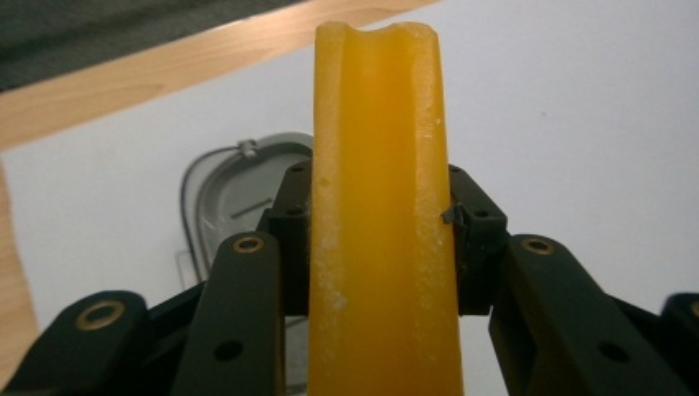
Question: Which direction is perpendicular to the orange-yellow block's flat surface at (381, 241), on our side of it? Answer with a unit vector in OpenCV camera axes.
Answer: x=0.01, y=-0.24, z=-0.97

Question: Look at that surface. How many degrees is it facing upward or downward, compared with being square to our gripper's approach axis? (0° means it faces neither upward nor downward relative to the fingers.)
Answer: upward by 32°

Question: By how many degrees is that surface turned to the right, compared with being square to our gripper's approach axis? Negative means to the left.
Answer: 1

